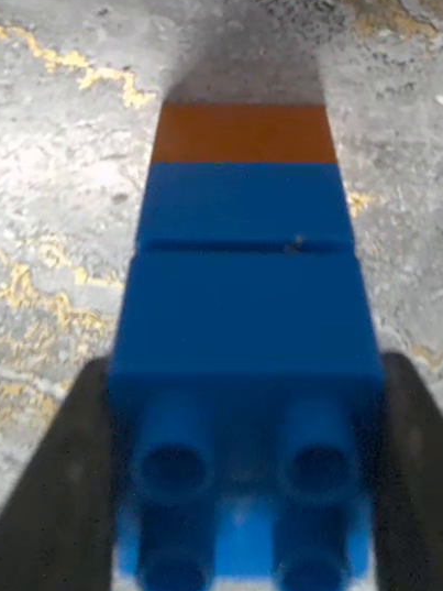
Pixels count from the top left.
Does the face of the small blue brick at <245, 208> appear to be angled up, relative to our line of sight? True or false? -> true
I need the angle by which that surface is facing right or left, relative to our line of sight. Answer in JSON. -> {"direction": "right", "degrees": 1}
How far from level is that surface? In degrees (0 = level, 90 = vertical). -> 89°
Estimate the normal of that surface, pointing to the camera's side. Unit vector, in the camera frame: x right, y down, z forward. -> x=0.00, y=-0.77, z=-0.64
